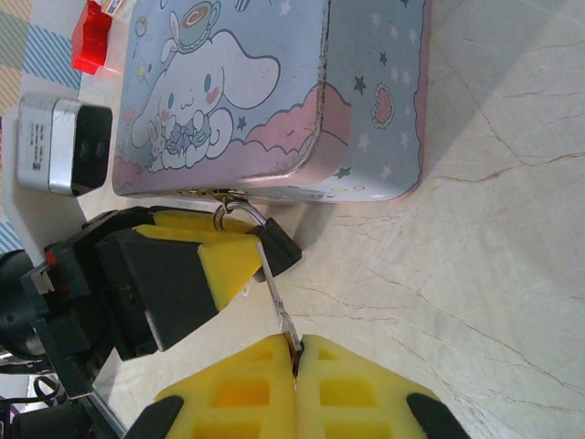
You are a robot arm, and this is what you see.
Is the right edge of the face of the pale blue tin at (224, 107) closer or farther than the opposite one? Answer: closer
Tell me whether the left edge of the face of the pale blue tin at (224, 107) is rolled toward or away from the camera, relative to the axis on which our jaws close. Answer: away
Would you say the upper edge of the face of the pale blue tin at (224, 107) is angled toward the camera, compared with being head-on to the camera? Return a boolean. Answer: false
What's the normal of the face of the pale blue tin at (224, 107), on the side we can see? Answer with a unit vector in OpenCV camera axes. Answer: [-0.68, -0.09, -0.73]
